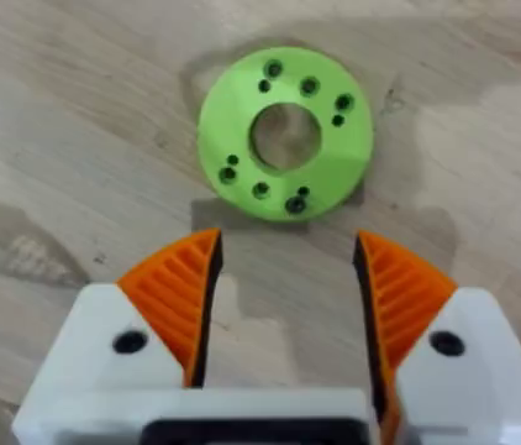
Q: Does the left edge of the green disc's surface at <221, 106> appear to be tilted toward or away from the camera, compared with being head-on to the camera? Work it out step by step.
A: Normal (right, down, forward): [-0.07, 0.32, -0.94]
Result: away from the camera
